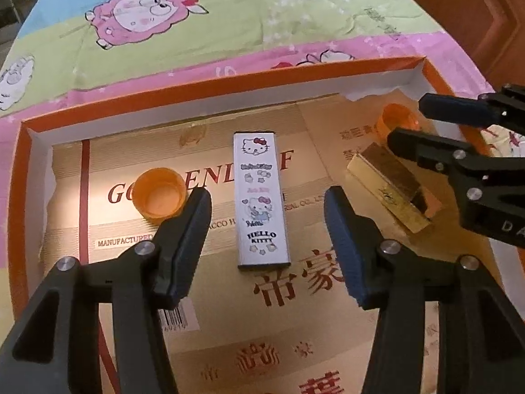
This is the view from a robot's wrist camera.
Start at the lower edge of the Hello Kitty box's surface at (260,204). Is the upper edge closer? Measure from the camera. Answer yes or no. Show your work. Normal (right, down, forward): x=0.08, y=-0.41, z=-0.91
Result: No.
